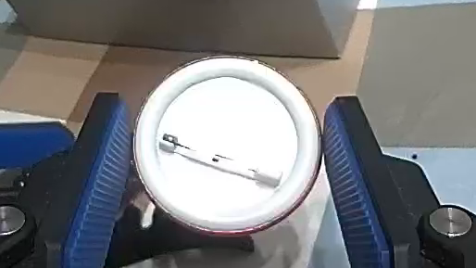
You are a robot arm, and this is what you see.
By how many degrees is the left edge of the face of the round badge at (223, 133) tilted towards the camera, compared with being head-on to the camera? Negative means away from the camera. 0
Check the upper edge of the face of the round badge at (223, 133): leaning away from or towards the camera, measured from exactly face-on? away
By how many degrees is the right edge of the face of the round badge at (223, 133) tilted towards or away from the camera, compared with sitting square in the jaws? 0°
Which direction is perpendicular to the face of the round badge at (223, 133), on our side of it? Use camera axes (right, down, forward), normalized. (0.01, -0.30, -0.95)
